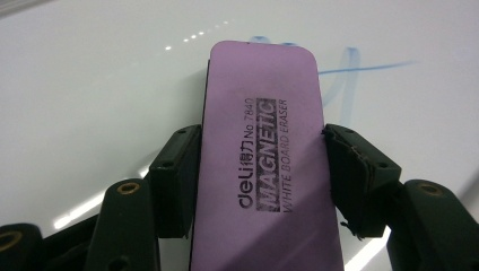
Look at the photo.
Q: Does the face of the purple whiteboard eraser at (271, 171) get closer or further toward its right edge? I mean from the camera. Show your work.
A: Normal (right, down, forward): (0.09, -0.38, -0.92)
Result: Further.
